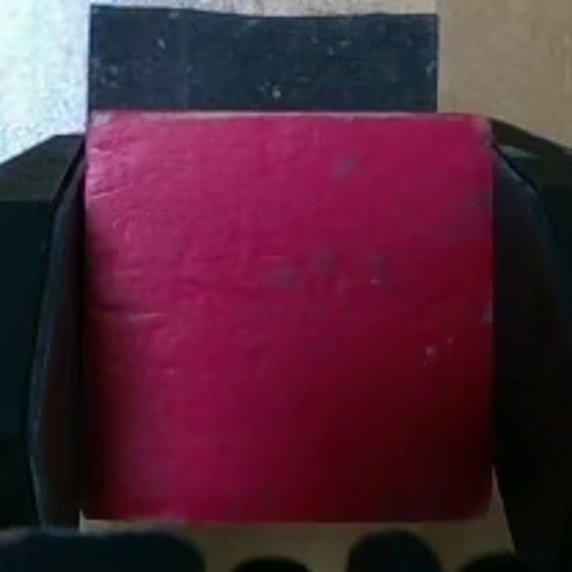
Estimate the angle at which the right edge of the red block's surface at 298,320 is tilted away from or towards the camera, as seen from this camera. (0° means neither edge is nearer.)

6° away

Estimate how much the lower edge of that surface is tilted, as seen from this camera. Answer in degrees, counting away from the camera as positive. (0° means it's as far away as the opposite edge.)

7

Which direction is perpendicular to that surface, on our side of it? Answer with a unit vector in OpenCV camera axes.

(0.09, 0.09, -0.99)

